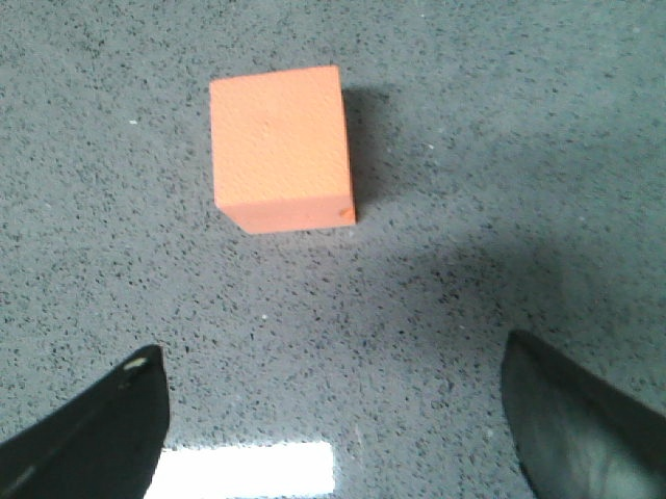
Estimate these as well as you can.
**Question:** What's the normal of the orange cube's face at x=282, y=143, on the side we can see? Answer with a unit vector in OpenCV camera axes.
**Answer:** (-0.10, -0.19, -0.98)

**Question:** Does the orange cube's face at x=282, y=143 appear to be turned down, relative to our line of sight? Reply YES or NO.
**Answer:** NO

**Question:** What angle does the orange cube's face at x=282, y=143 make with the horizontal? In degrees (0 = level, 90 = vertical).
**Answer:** 1°

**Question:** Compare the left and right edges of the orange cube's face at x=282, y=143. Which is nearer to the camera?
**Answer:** the right edge

